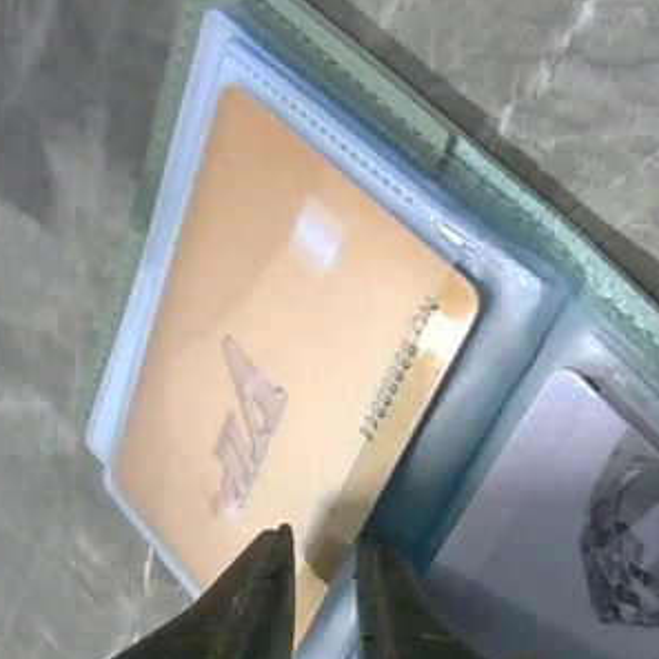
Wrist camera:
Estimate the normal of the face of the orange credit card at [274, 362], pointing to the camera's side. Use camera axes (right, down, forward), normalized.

[-0.71, 0.16, -0.68]

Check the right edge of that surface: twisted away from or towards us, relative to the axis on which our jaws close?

Towards

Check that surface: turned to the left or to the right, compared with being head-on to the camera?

Left

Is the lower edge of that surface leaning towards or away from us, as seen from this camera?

Away

